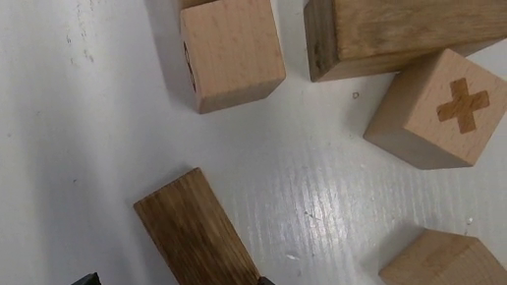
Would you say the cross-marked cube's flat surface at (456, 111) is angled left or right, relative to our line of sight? Right
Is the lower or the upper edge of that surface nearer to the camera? Lower
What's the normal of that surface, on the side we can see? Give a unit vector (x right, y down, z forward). x=0.19, y=-0.09, z=-0.98
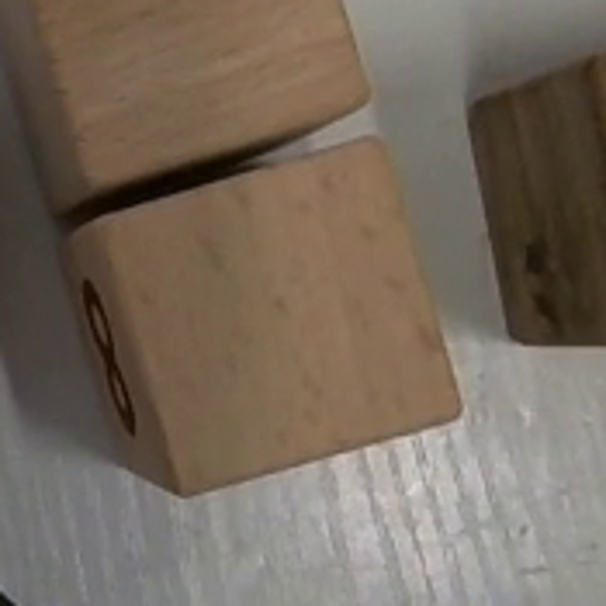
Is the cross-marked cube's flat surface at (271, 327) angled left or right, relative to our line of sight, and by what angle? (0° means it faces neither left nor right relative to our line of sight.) 17° right
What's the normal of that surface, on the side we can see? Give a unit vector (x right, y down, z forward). x=0.31, y=-0.01, z=-0.95
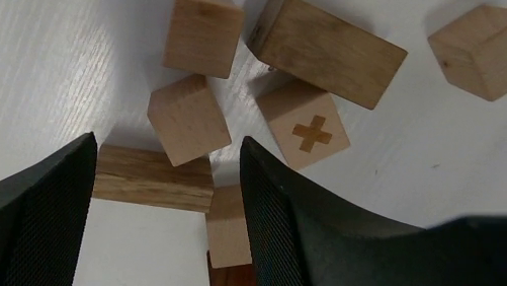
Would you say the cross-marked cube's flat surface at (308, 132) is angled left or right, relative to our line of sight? Right
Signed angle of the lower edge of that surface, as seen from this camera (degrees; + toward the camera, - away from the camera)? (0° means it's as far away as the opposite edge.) -25
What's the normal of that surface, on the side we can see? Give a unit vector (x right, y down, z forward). x=0.17, y=0.43, z=-0.88
